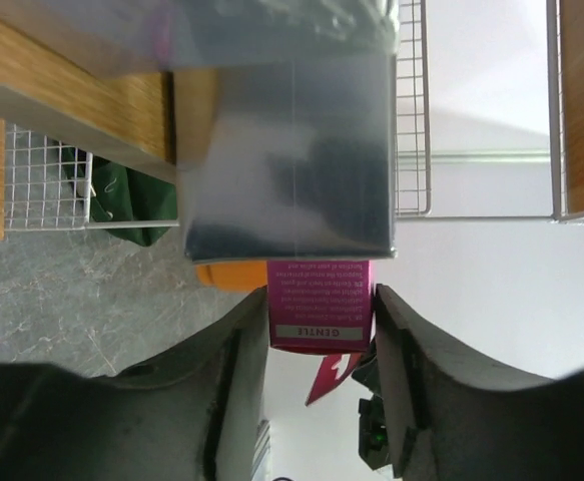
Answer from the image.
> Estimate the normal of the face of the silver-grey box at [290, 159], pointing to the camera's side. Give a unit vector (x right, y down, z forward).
[-0.18, 0.18, -0.97]
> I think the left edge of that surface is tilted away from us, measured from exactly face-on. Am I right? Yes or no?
Yes
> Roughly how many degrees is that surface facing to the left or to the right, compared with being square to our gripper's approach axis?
7° to the left
